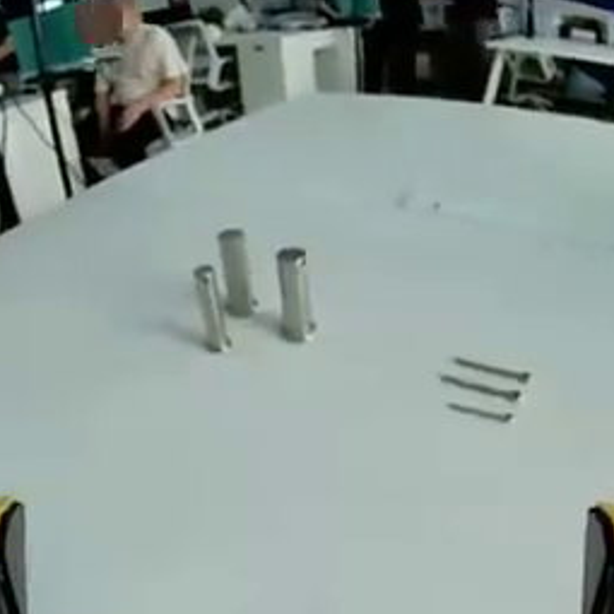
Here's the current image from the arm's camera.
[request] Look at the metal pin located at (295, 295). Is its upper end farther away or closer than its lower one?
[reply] closer
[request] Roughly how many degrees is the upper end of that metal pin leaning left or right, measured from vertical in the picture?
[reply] 7° left
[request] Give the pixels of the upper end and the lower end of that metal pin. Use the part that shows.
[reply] (289, 248) and (300, 343)
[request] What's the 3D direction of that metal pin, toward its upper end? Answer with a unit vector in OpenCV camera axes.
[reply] x=-0.08, y=-0.83, z=-0.55
